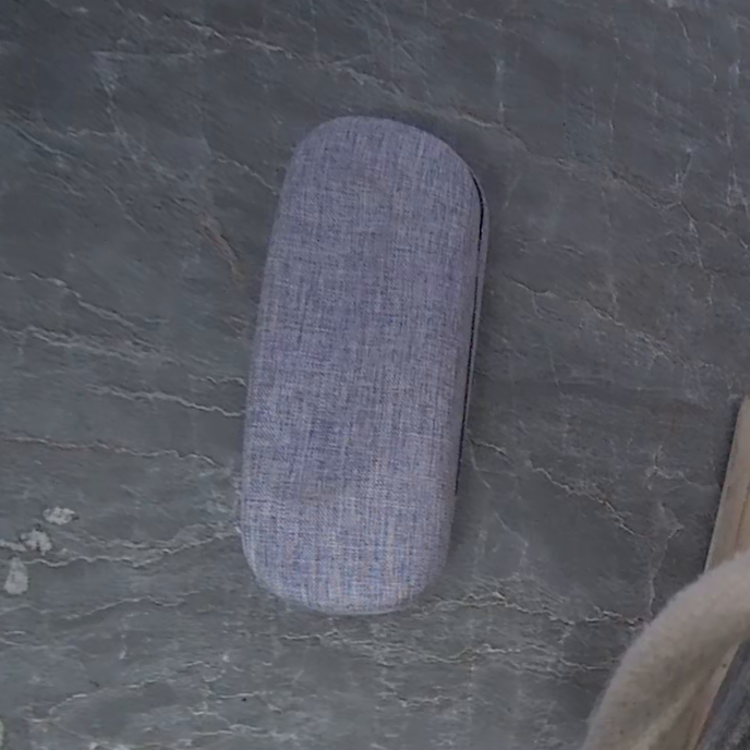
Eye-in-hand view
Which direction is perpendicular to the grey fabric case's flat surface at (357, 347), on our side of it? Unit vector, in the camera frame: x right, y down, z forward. [-0.26, -0.35, -0.90]
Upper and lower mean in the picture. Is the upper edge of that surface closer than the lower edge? no
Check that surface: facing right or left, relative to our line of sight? left
